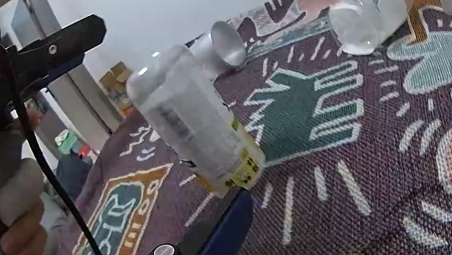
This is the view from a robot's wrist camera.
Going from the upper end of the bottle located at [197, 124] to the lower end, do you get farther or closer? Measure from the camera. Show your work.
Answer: Ends: lower [251, 185]; upper [148, 59]
Axis, upper to lower (right, down, forward): [0.60, 0.72, 0.35]
Result: Farther
